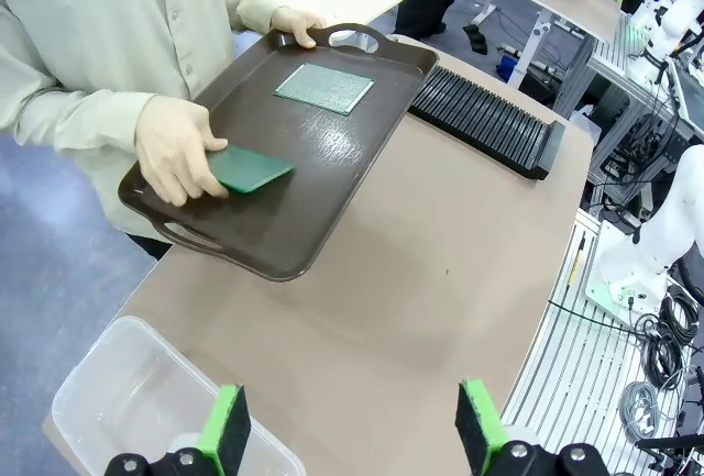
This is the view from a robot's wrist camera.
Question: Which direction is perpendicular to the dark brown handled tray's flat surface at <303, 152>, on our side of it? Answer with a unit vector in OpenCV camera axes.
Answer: [-0.05, -0.52, -0.85]

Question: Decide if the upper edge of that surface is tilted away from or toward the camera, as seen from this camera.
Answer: away

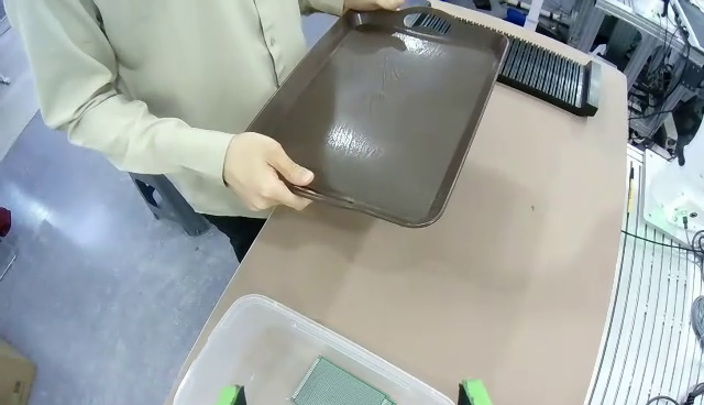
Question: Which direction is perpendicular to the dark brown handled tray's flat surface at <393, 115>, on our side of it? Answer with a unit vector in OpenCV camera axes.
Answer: [-0.15, -0.51, -0.85]

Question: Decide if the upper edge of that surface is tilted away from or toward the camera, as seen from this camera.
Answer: away

